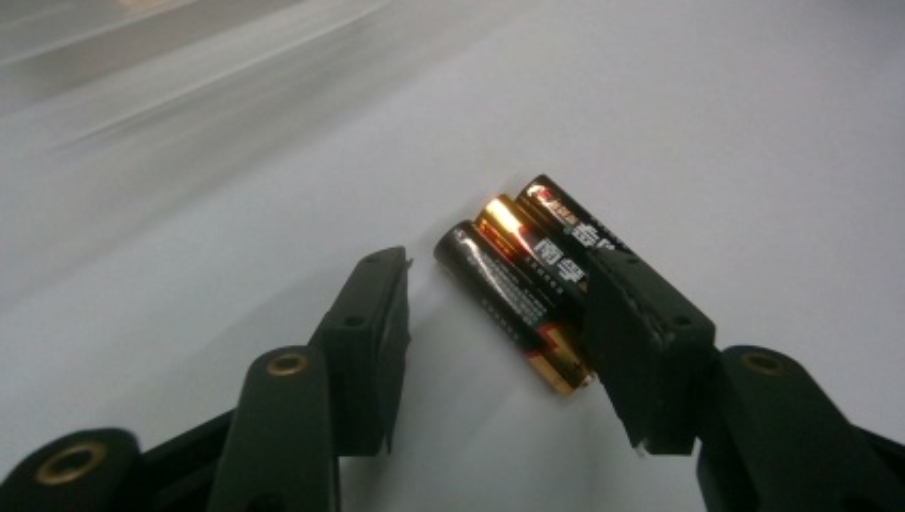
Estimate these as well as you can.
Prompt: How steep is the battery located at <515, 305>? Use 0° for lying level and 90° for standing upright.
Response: 3 degrees

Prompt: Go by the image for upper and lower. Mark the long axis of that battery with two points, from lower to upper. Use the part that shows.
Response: <585, 385> and <449, 231>

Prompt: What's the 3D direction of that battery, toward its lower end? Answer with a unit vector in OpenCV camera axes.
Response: x=0.64, y=0.74, z=-0.20

